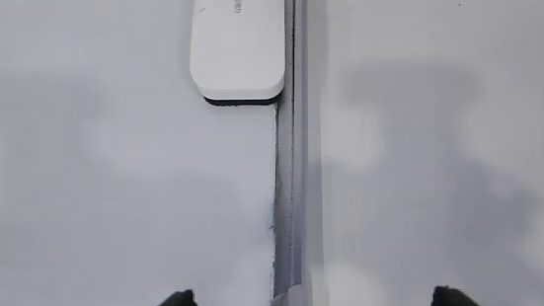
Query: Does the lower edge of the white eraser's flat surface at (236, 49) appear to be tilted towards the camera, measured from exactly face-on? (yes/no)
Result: Yes.
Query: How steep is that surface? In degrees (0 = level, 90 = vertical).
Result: 9°.
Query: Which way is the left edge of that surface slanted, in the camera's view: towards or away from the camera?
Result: Away.
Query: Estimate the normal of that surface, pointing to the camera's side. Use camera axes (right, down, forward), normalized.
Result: [-0.09, -0.39, -0.92]
